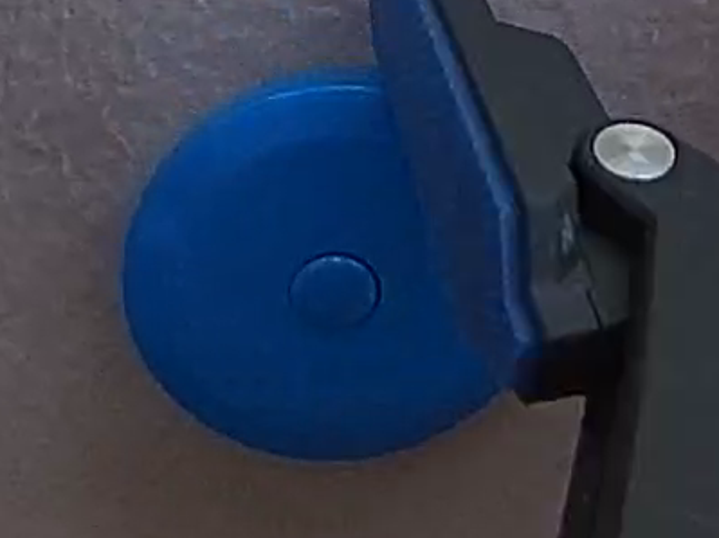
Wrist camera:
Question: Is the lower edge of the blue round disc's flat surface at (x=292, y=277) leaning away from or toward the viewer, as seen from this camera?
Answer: Away

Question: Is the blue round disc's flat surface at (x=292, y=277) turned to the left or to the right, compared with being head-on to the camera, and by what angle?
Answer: 7 degrees left

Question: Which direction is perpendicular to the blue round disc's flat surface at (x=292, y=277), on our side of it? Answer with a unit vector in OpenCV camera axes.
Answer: [-0.06, 0.29, -0.96]

